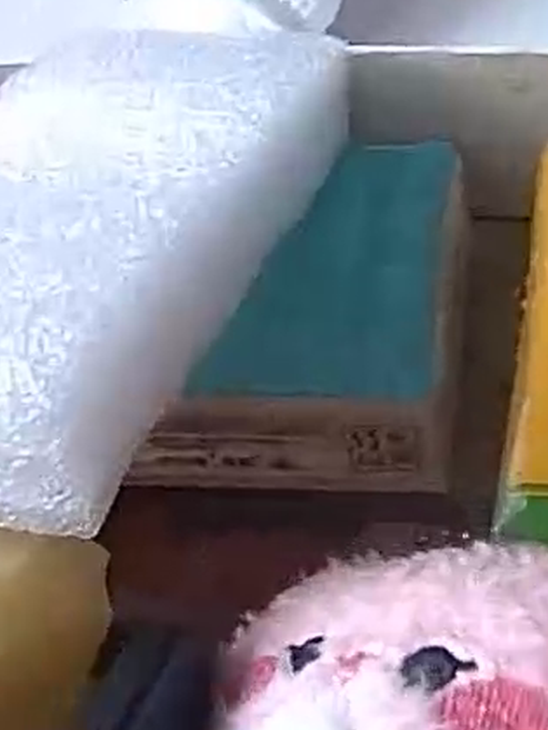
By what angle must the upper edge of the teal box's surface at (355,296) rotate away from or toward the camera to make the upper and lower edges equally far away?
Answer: Turn it 40° toward the camera.
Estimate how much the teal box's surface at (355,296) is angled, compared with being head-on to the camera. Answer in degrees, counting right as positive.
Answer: -5
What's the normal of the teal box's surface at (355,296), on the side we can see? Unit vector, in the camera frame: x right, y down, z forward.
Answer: x=-0.13, y=-0.59, z=-0.80
